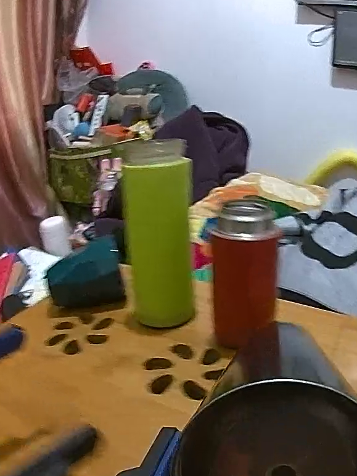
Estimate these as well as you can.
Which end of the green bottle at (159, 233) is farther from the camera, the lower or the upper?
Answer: lower
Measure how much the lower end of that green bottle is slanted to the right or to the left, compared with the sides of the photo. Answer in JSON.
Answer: {"direction": "right", "degrees": 4}
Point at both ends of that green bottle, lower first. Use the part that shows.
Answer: (167, 327) and (155, 140)
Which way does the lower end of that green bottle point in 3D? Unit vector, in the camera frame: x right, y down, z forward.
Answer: [0.06, 0.95, 0.29]
